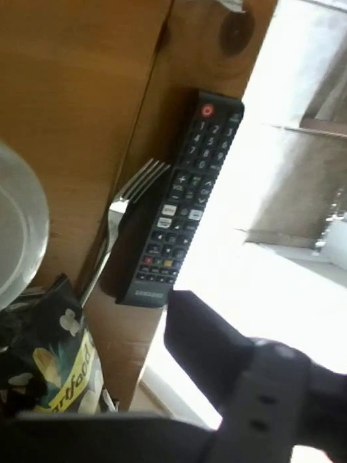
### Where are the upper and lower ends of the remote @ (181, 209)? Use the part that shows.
(226, 96) and (139, 312)

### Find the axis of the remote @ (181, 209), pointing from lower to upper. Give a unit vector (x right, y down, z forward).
[0.33, -0.92, -0.19]

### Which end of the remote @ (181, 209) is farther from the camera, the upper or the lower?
The lower end.

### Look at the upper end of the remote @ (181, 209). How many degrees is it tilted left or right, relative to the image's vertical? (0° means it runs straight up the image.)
Right by 22°.

